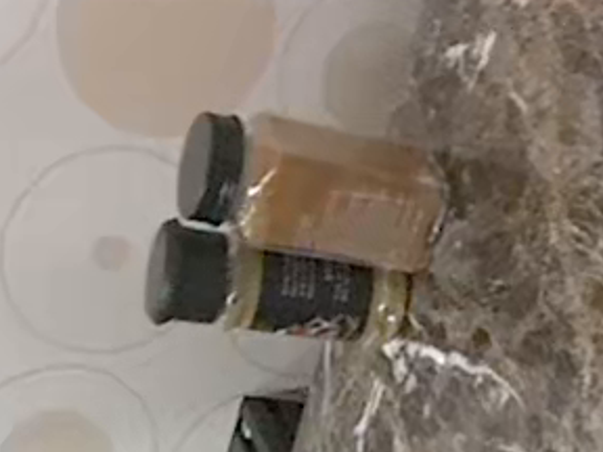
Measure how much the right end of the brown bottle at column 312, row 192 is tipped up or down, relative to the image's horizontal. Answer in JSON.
{"direction": "down", "degrees": 11}
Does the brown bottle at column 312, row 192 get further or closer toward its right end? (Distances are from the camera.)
further
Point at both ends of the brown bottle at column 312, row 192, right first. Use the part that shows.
column 441, row 218 and column 179, row 166
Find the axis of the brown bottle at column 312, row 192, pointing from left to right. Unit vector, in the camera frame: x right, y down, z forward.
(0.94, 0.17, 0.31)
